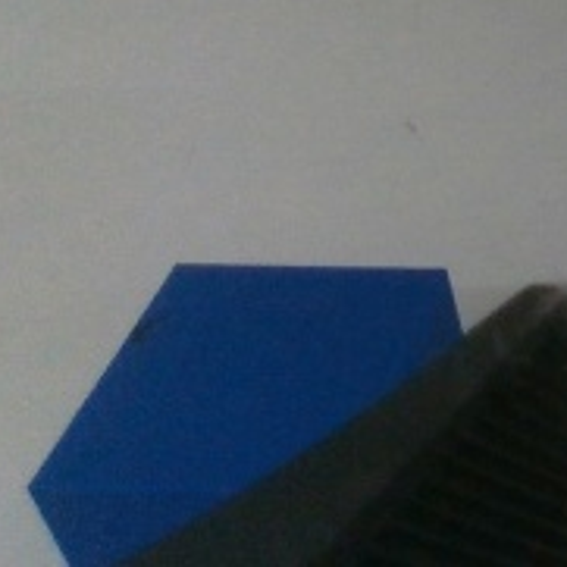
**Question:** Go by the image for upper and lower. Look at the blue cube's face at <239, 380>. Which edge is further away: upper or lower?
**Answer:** upper

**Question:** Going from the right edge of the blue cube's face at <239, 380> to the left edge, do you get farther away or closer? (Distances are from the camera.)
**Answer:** farther away

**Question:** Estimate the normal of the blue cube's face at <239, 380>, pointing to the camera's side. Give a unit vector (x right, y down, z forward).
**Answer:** [-0.26, -0.73, -0.63]

